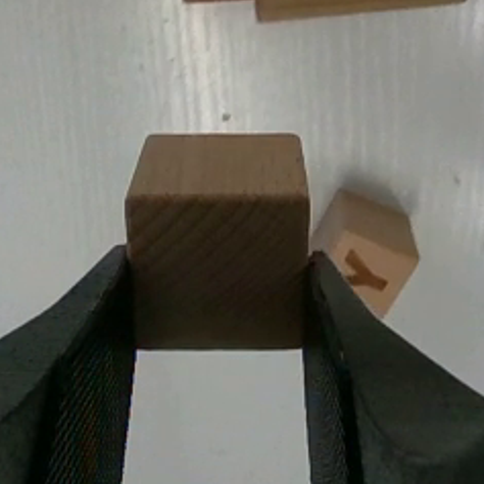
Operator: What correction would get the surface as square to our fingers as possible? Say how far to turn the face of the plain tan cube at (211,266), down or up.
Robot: turn it 29° down
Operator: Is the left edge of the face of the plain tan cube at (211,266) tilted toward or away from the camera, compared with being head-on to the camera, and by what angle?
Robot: 2° away from the camera
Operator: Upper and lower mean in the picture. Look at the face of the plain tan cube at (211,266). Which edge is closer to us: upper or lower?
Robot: the upper edge
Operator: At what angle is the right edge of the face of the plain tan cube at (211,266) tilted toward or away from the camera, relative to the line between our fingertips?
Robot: 1° away from the camera
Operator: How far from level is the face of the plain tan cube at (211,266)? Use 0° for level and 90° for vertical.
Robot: 5°
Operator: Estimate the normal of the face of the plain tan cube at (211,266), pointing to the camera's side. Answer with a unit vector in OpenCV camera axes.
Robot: (0.00, 0.44, -0.90)
